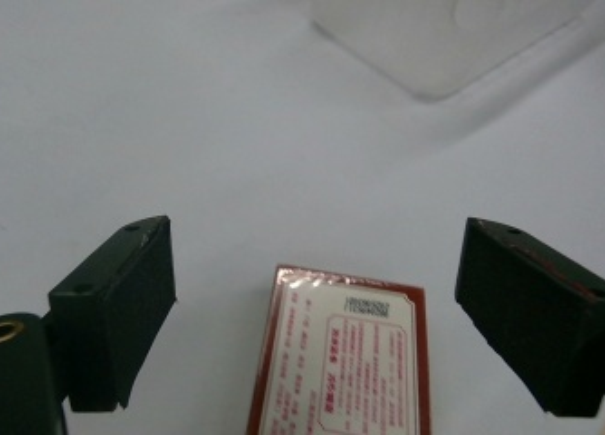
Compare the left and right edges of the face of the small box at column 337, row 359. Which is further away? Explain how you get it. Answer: Normal (right, down, forward): (0.10, -0.54, -0.84)
Result: Right
